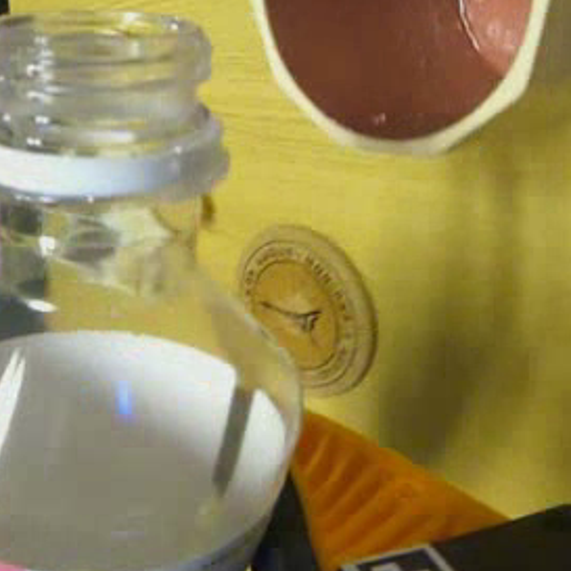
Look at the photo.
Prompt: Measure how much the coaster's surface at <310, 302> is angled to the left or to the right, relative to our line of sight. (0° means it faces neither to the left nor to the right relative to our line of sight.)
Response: 47° to the left

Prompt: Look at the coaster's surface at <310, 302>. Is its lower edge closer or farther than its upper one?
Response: farther

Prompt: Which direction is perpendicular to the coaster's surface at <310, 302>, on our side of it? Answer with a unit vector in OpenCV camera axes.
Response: (-0.73, 0.24, -0.64)

